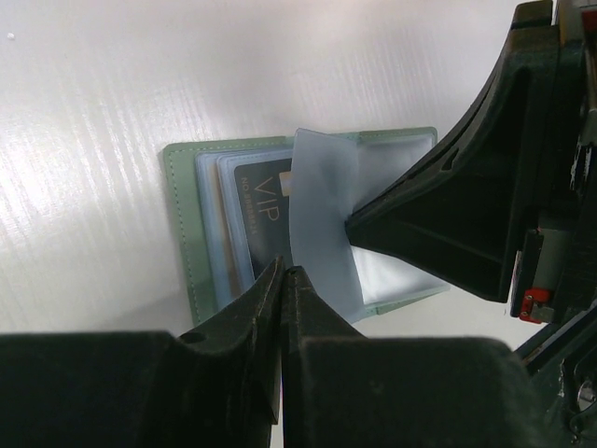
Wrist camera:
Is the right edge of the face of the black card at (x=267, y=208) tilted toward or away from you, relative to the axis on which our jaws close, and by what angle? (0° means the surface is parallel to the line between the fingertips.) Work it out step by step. Normal (right, down, forward): [0.40, 0.00, -0.92]
Line between the fingertips: [1.00, 0.00, -0.01]
Result: Away from me by 24°
